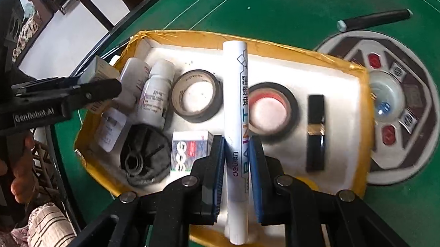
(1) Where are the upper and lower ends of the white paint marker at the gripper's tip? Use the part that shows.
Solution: x=234, y=40 and x=239, y=245
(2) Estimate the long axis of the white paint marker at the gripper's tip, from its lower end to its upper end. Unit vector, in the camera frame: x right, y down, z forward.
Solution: x=-0.02, y=-0.99, z=-0.12
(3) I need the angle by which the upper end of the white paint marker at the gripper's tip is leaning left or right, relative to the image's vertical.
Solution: Left by 1°.
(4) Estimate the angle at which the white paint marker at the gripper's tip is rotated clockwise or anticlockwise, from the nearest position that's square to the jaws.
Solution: Anticlockwise by 1°.
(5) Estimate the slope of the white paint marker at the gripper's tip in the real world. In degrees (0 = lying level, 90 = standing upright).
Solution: 24°.
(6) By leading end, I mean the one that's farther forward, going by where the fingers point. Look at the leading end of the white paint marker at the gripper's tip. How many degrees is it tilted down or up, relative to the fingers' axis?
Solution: Up by 72°.
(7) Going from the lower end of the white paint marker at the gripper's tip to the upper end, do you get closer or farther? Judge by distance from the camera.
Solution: Closer.
